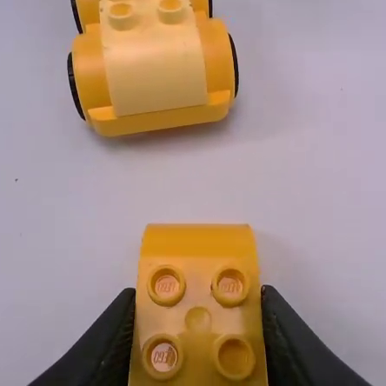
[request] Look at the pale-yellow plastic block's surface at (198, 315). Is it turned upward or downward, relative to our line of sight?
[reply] up
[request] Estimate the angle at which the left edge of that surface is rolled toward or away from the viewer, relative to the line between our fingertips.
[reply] 0 degrees
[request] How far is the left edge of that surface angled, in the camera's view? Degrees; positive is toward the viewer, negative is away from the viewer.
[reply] -1
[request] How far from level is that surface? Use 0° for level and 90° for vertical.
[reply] 0 degrees
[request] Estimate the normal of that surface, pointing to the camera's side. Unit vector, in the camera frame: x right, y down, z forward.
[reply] [-0.02, -0.46, -0.89]
